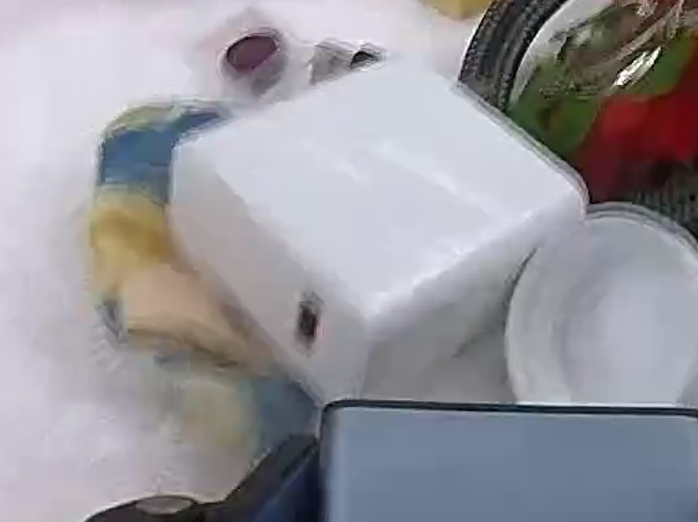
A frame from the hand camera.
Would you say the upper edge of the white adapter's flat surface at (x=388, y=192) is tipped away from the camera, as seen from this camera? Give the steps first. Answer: Normal (right, down, forward): [0.10, -0.68, -0.73]
Result: yep
